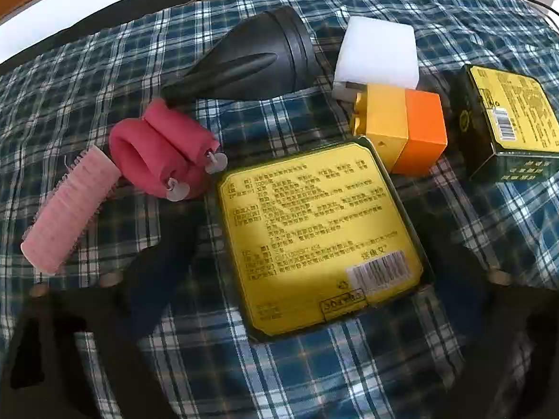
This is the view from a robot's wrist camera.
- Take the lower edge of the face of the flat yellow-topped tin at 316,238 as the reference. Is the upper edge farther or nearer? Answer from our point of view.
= Farther.
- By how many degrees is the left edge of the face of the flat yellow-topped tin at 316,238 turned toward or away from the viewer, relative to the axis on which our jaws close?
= 2° toward.
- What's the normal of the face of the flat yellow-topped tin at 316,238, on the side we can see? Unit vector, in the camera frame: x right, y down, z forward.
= [-0.04, -0.35, -0.94]
